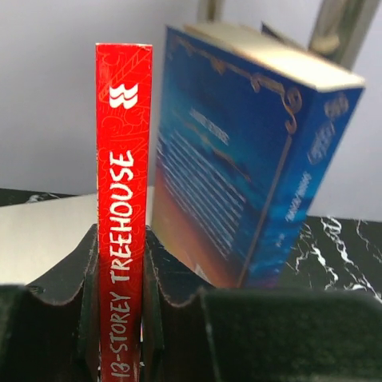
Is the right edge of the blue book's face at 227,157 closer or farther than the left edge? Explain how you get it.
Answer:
Normal (right, down, forward): (-0.88, 0.19, -0.44)
Result: Closer.
